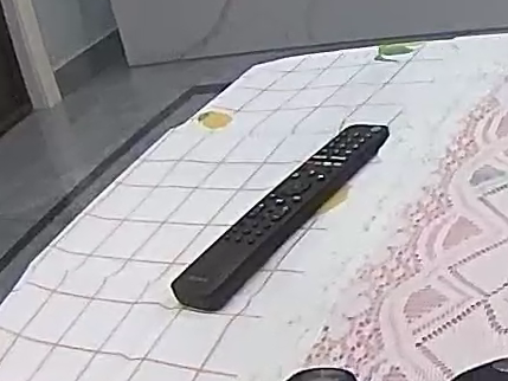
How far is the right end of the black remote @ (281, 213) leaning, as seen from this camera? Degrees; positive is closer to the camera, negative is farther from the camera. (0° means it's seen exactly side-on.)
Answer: -37
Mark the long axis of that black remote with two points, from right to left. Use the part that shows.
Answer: (383, 121) and (183, 308)
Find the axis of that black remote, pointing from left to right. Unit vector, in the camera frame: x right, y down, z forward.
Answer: x=0.63, y=-0.50, z=0.59
